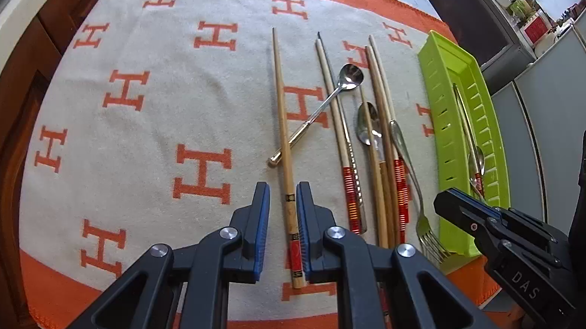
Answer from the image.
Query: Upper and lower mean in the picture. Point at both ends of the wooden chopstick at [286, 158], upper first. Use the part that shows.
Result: [274, 27] and [297, 288]
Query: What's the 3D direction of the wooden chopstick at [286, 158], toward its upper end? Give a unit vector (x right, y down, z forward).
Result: (-0.09, -0.97, 0.23)
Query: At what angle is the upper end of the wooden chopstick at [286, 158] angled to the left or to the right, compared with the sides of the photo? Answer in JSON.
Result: {"direction": "left", "degrees": 5}
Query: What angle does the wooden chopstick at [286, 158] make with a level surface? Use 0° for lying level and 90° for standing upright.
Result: 0 degrees.
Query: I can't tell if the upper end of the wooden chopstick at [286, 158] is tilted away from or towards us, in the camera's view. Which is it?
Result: Away.
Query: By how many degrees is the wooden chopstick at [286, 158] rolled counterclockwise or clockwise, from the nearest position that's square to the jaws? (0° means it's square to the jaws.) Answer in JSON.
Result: {"direction": "CCW", "degrees": 6}
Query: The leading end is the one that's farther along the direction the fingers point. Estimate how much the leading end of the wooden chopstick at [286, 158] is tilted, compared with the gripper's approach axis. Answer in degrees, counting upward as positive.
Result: 51
